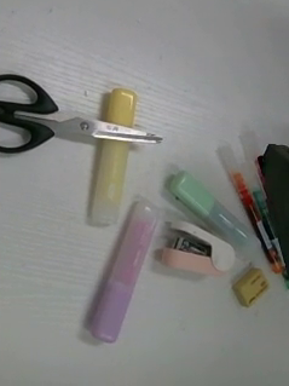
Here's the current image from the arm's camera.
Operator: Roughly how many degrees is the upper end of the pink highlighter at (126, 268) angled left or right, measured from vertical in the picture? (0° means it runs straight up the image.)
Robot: right by 20°
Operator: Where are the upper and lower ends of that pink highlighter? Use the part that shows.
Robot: (150, 202) and (101, 340)
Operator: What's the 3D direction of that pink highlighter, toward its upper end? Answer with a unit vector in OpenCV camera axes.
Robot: [0.33, -0.90, 0.28]
